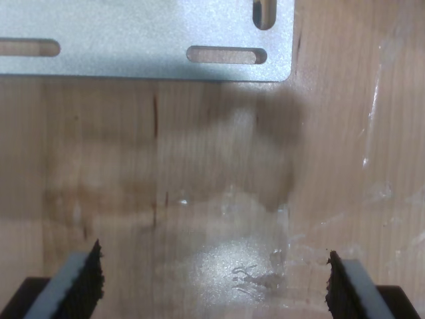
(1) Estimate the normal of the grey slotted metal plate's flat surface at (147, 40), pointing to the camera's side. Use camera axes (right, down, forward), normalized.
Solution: (0.14, 0.17, -0.97)
